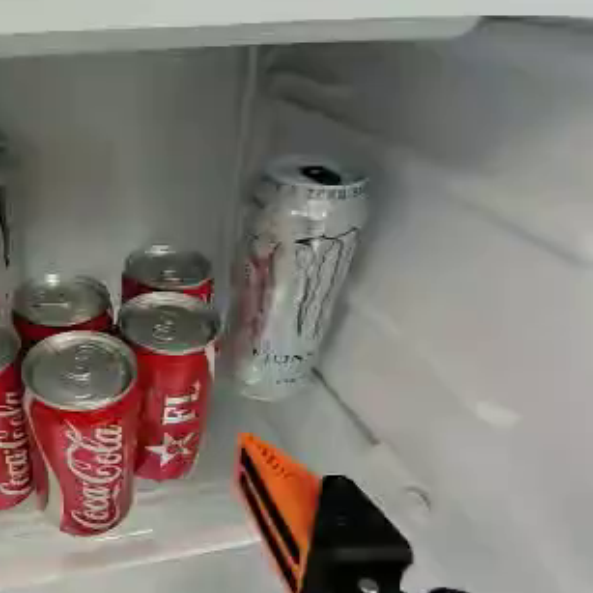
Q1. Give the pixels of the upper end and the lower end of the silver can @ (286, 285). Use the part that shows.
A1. (316, 158) and (258, 398)

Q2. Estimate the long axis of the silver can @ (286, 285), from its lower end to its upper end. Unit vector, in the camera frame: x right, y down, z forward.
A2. [0.19, -0.86, -0.47]

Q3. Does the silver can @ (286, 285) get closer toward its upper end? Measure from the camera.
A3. Yes

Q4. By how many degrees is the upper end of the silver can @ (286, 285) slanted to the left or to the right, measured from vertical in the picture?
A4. Right by 14°

